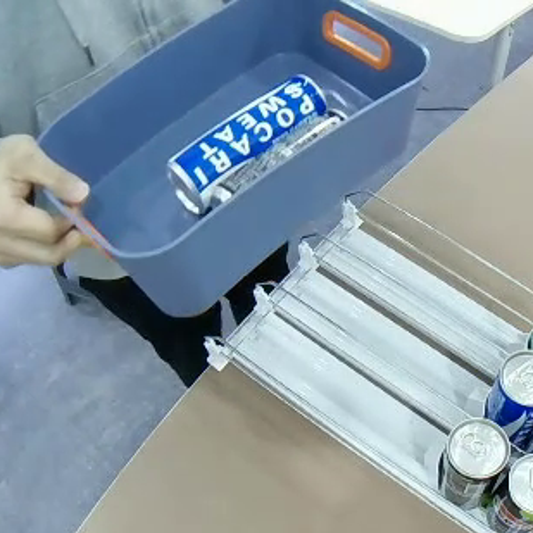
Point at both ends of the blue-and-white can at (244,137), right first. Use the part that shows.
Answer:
(319,87) and (172,190)
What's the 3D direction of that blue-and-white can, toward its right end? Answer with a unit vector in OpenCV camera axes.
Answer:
(0.74, -0.62, 0.27)
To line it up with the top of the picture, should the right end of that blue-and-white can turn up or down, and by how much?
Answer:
Turn it 35 deg down.
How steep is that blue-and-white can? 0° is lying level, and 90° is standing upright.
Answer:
1 deg.
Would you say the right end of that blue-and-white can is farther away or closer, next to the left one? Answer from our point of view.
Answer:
Farther away.
